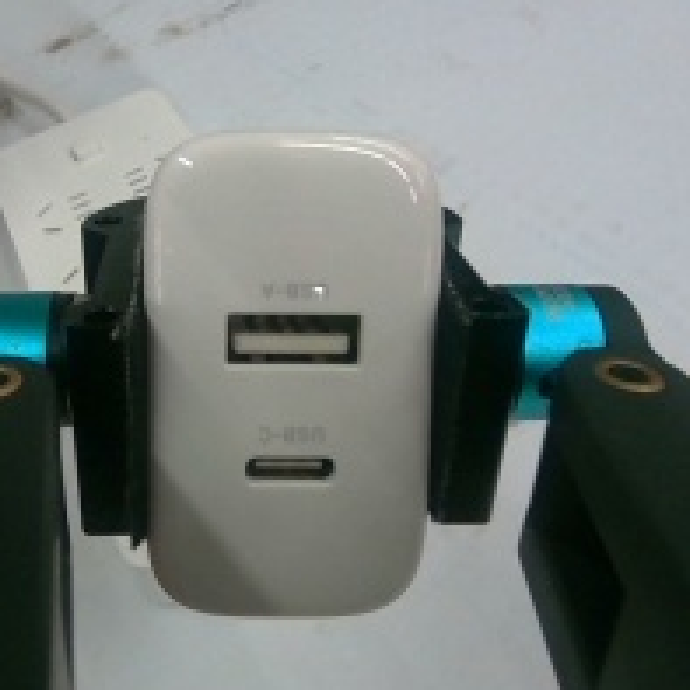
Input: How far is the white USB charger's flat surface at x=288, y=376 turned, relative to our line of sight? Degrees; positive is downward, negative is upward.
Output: 13
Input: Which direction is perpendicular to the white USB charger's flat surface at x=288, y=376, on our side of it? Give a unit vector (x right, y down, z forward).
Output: (0.14, 0.19, -0.97)
